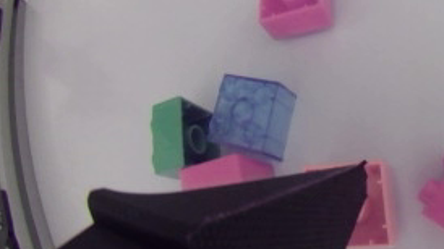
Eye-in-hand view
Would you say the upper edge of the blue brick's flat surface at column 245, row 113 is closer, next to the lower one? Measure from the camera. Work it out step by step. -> Normal (right, down, forward): (-0.54, -0.24, -0.81)
Result: no
